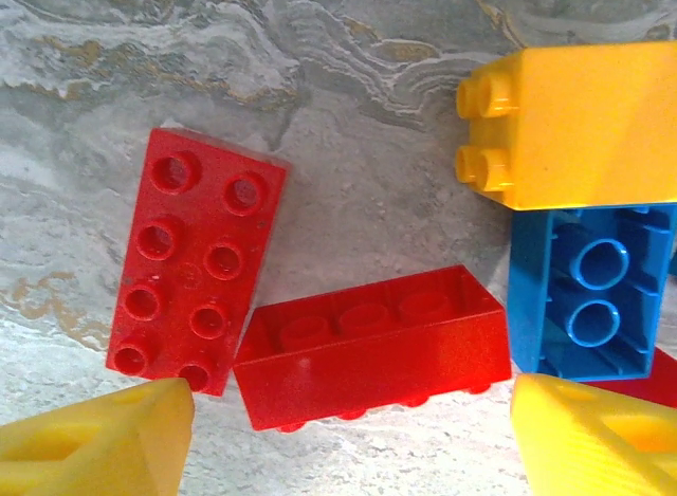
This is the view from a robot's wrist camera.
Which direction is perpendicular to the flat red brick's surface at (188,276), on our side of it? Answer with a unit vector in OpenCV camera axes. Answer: (0.01, 0.27, -0.96)
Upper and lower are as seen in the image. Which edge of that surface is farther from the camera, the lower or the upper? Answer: lower
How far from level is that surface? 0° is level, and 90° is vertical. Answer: 1 degree
